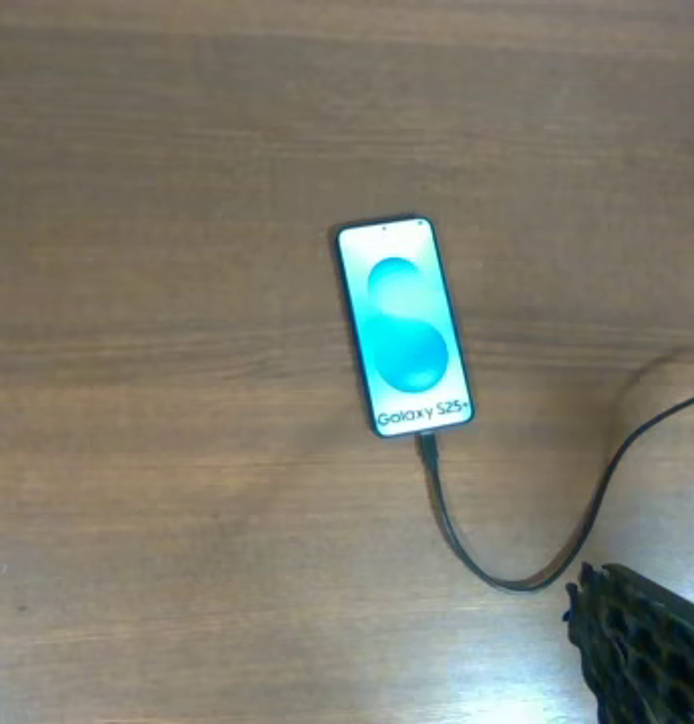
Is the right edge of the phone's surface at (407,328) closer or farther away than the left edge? farther away
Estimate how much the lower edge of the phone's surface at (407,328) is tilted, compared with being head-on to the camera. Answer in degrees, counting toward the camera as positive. 12
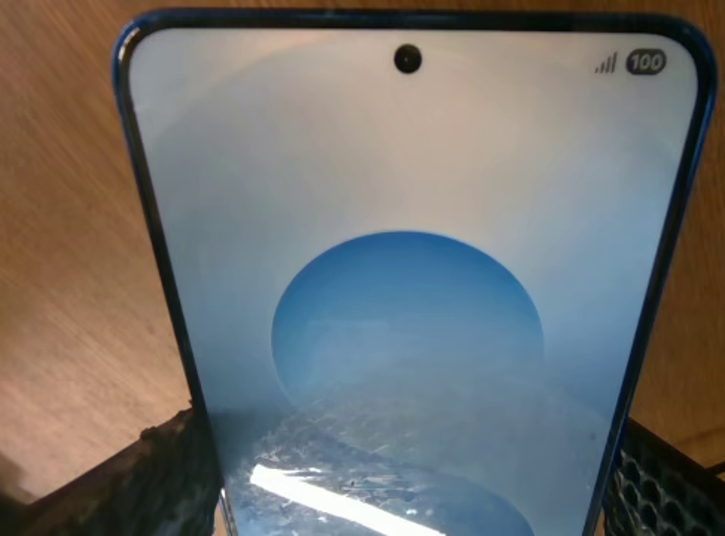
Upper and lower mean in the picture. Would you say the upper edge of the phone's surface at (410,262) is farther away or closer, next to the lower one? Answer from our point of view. closer
